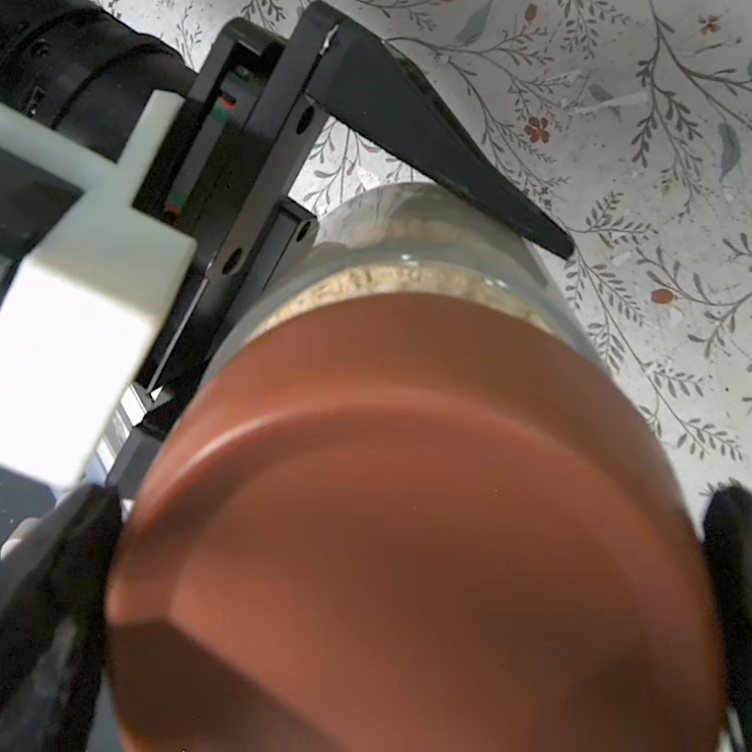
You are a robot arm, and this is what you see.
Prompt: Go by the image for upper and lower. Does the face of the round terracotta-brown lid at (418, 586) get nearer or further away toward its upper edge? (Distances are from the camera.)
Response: Nearer.

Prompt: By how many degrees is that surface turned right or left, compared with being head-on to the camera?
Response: Left by 4°.

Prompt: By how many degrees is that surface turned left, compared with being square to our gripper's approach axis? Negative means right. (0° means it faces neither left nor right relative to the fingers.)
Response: 3

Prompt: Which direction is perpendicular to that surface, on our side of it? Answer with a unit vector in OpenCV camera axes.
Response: x=-0.11, y=0.44, z=-0.89

